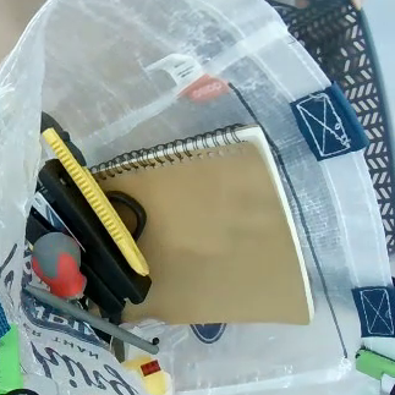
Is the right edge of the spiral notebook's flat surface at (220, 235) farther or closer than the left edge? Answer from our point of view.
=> closer
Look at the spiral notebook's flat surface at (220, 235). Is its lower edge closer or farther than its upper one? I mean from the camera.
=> farther
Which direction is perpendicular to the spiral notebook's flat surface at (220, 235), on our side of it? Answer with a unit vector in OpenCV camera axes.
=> x=-0.42, y=0.46, z=-0.78
